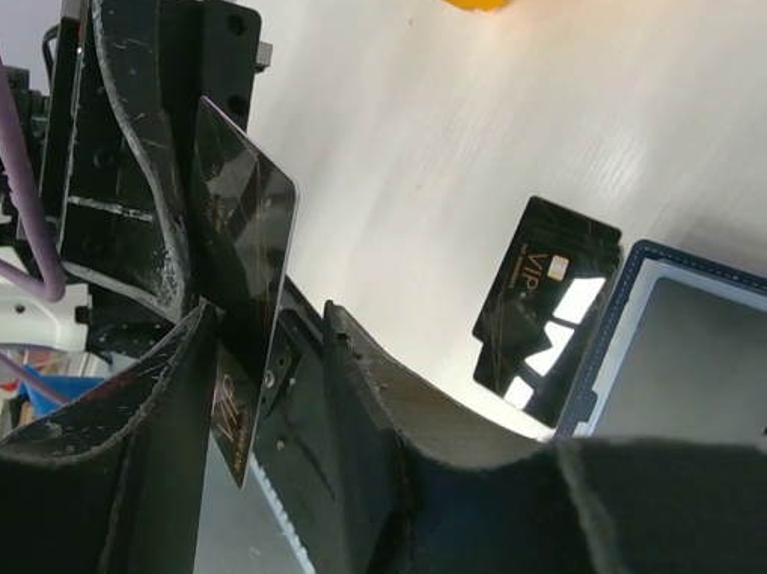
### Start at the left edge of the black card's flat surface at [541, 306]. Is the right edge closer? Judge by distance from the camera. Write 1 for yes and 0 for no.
1

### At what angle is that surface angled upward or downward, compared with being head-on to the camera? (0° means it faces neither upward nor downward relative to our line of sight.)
4 deg upward

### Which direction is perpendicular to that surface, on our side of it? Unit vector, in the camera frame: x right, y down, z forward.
(-0.74, -0.09, -0.67)

